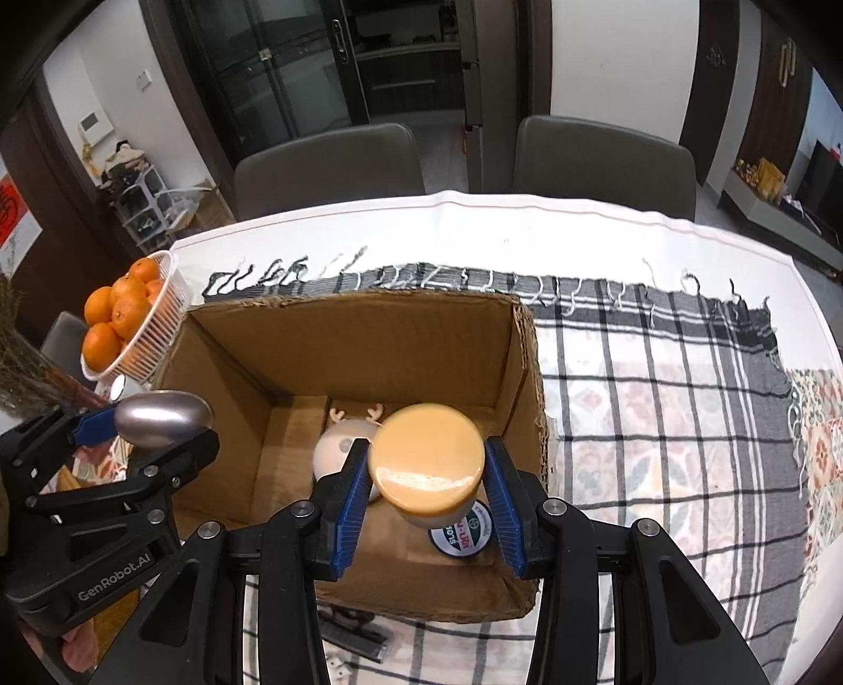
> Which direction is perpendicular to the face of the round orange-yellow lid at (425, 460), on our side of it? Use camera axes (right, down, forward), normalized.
[-0.03, -0.70, -0.71]
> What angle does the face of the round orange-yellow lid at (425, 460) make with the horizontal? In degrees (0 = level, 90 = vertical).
13°
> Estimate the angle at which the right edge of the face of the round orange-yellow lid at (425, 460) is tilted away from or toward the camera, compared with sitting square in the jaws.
1° toward
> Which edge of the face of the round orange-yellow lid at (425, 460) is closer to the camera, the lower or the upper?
Lower
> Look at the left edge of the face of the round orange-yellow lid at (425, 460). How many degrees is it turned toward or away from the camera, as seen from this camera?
2° away
